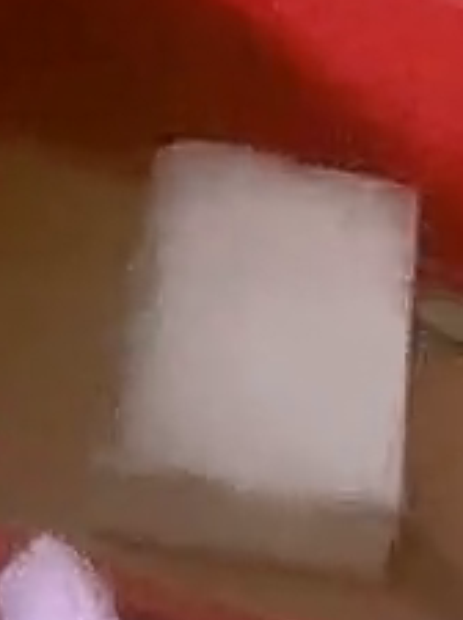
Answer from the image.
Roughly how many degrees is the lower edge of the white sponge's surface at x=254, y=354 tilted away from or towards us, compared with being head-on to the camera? Towards us by 46°.
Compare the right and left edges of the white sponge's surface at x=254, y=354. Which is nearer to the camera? The left edge.
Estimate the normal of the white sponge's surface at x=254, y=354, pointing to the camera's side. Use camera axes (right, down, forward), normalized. x=0.20, y=-0.71, z=-0.67
